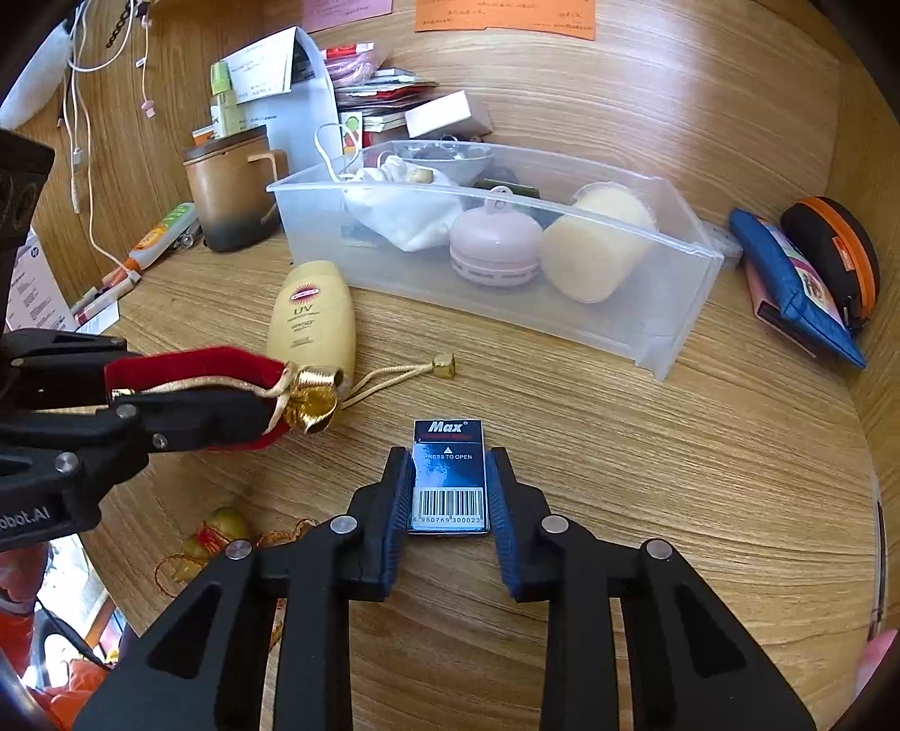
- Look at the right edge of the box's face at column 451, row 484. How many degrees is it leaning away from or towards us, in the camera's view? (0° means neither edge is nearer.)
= towards by 2°
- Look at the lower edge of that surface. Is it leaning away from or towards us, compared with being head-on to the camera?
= towards
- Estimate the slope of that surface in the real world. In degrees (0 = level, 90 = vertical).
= 3°
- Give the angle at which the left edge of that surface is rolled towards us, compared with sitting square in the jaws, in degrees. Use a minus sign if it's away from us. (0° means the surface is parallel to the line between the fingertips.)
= -3
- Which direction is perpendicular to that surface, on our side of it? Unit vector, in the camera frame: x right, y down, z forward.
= (-0.04, -0.70, -0.71)
